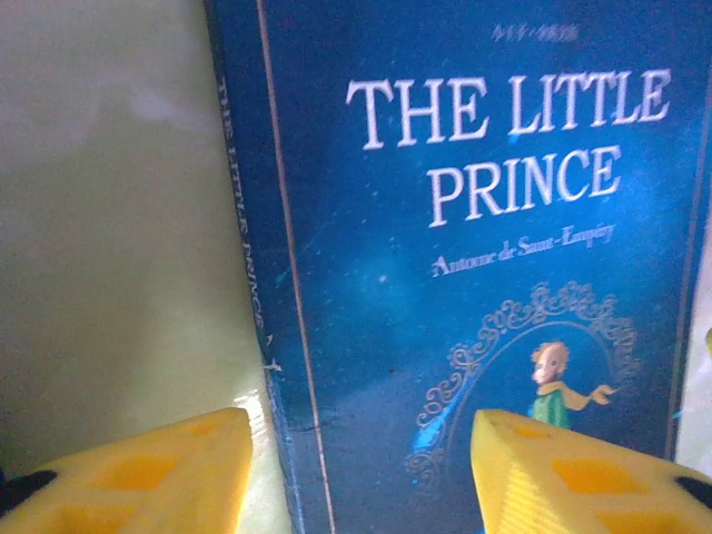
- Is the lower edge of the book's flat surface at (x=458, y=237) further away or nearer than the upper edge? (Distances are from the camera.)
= further away
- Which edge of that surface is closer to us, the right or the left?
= the left edge
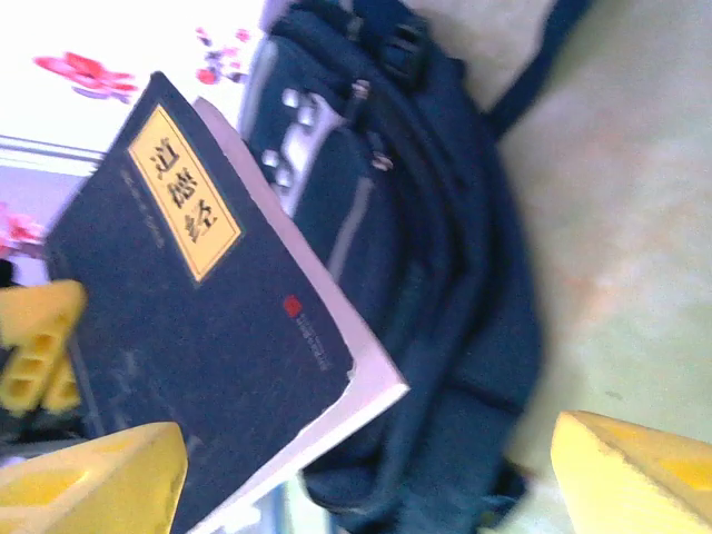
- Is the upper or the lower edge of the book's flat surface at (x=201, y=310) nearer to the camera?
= the lower edge
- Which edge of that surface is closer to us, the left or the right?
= the right edge
